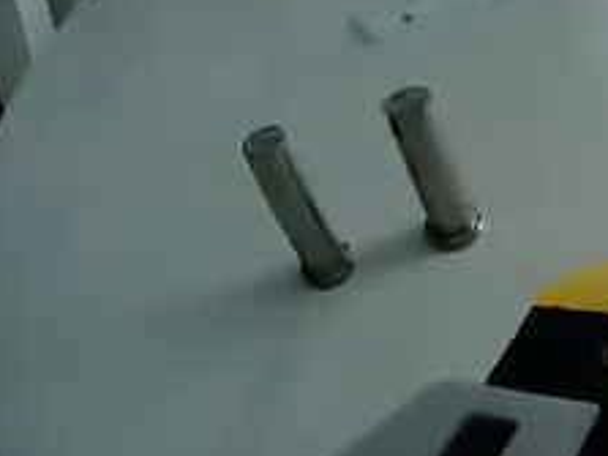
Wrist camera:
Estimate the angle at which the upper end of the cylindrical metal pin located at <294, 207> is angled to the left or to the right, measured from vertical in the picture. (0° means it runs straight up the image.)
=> 28 degrees to the left
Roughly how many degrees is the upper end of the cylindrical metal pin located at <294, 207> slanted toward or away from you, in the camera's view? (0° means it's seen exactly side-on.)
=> 33 degrees toward me
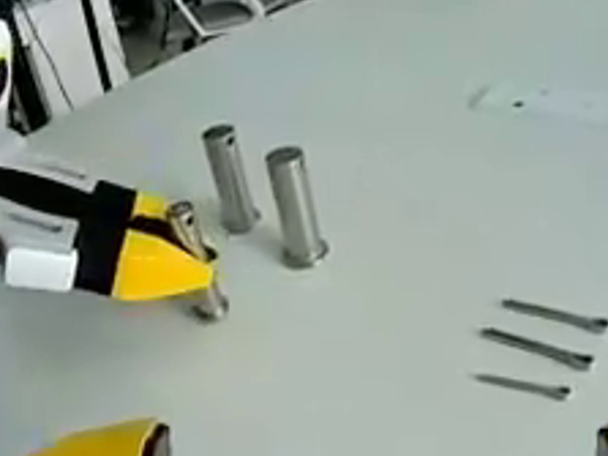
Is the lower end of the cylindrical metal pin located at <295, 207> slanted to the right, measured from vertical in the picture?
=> yes
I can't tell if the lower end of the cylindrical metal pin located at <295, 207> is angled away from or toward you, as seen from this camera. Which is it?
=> away from me
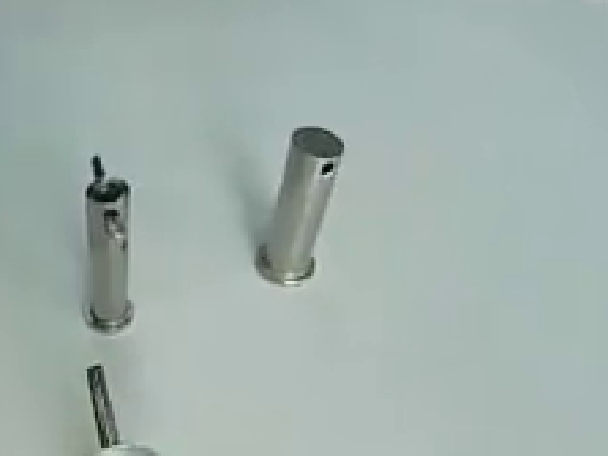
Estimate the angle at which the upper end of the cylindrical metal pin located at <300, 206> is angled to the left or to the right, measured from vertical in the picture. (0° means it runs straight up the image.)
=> 16 degrees to the right
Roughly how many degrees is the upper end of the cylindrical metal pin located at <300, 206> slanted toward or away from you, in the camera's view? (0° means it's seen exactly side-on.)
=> 39 degrees toward me
